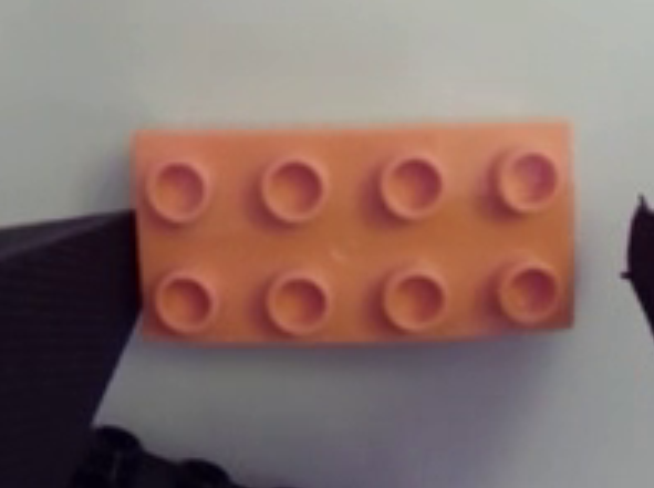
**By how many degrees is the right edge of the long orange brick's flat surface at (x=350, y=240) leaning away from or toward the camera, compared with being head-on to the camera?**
Toward by 1°

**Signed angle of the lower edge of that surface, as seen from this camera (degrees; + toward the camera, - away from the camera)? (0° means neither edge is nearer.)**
-9

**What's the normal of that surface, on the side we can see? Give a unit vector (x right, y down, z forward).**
x=-0.05, y=0.17, z=-0.98

